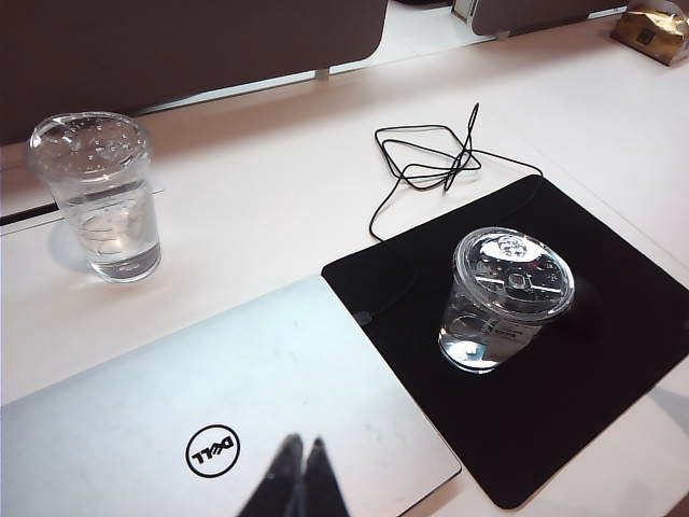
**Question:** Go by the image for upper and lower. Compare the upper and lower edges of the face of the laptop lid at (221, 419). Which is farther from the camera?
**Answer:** Upper.

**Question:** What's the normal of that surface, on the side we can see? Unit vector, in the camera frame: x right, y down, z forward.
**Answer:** x=0.11, y=-0.64, z=-0.76

